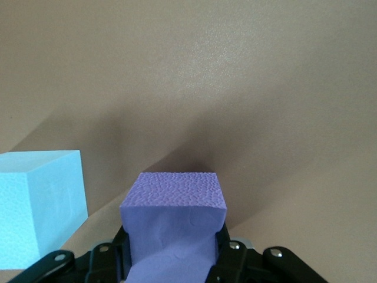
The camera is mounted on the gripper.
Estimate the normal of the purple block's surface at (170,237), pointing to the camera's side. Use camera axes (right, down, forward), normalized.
[0.00, 0.19, -0.98]
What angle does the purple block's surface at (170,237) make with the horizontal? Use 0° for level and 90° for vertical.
2°
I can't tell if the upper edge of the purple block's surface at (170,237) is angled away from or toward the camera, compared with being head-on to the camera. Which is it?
Toward
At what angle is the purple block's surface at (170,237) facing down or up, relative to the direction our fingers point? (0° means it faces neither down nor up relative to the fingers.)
5° down
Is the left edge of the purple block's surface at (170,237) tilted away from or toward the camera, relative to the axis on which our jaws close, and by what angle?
0°
